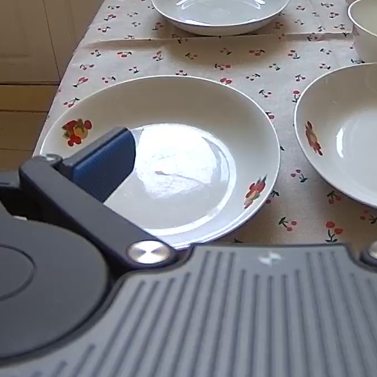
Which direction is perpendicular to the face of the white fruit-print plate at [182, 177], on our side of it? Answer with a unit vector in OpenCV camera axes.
[-0.10, -0.59, -0.80]
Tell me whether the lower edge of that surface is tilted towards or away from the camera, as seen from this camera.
Towards the camera
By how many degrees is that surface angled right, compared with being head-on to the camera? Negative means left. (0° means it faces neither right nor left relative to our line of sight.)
-8
